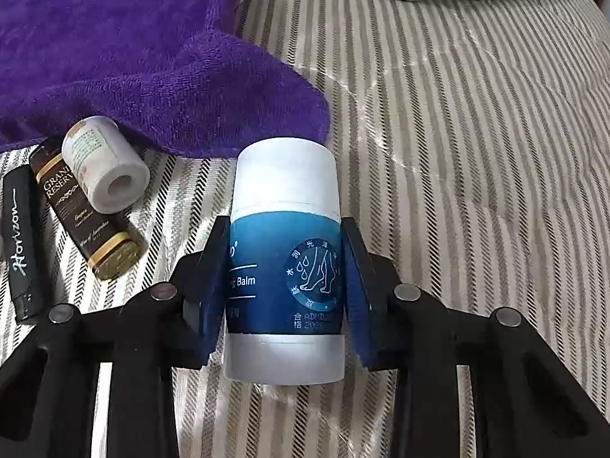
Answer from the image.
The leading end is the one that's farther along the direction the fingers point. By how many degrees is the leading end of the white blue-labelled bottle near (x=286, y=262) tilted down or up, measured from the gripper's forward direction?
48° up
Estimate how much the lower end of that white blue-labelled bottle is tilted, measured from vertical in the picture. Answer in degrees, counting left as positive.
1
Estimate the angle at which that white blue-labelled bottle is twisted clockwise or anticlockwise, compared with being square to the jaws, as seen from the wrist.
2° clockwise
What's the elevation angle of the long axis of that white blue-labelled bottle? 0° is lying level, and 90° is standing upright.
4°
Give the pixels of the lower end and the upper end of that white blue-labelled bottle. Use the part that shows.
(x=283, y=384) and (x=289, y=138)
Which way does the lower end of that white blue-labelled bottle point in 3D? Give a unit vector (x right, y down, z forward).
(-0.01, 0.98, -0.22)
